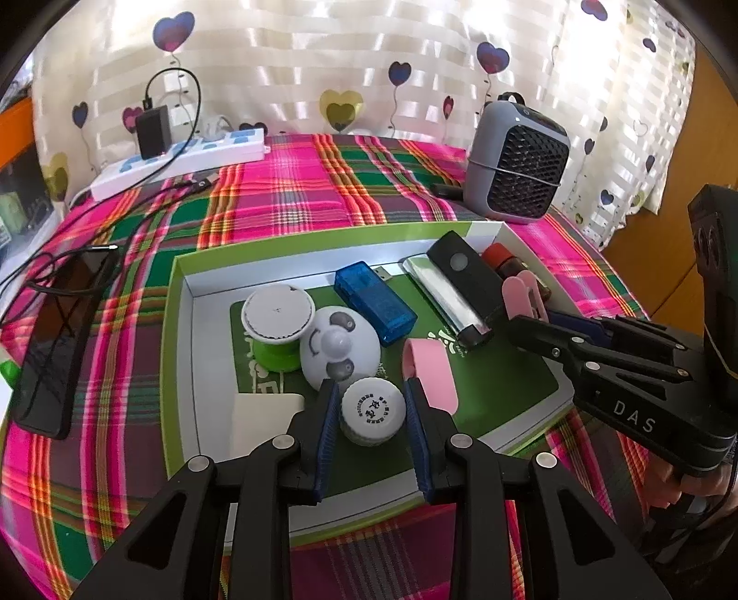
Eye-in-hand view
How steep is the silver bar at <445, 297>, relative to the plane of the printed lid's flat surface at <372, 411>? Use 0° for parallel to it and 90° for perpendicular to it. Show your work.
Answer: Ends: lower <479, 338>; upper <409, 257>
Axis, upper to lower (right, down, forward): x=0.50, y=0.70, z=-0.51
Other normal: x=0.09, y=-0.47, z=-0.88
Result: 9°
